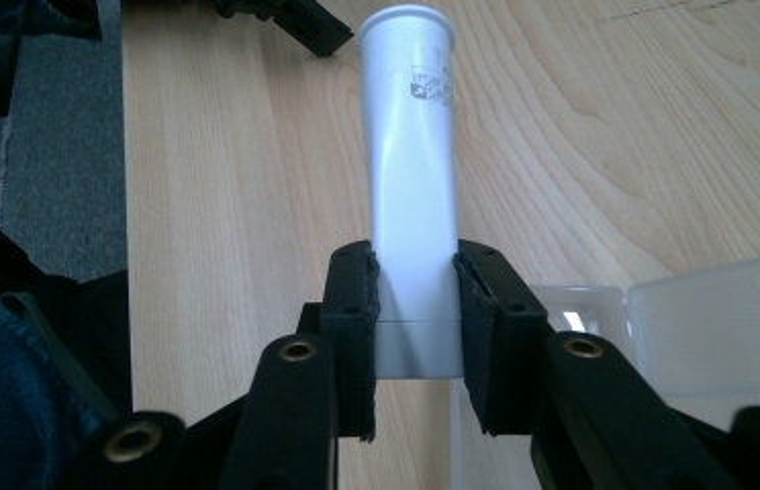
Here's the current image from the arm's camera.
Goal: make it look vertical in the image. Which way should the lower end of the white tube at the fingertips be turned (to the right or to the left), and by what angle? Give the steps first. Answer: Ends: lower (x=424, y=377); upper (x=404, y=6)
Result: Turn it left by 3°.
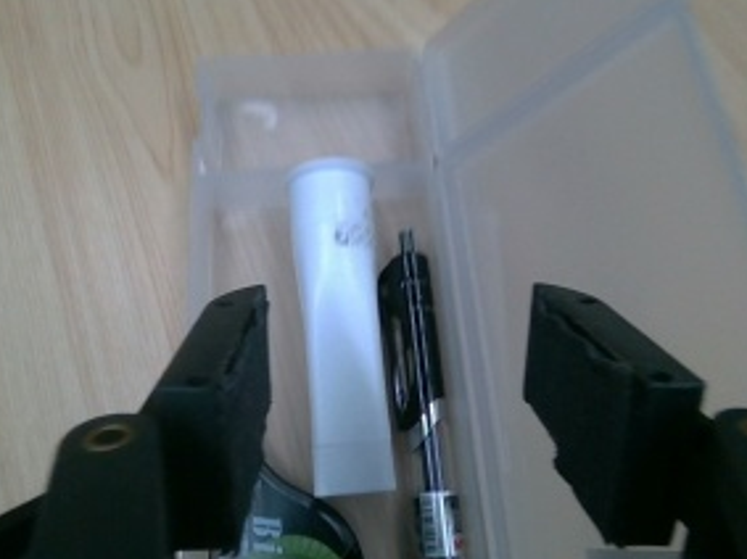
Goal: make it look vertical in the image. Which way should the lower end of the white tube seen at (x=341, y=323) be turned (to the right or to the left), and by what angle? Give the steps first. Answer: Ends: lower (x=356, y=492); upper (x=326, y=160)
Result: Turn it left by 5°.
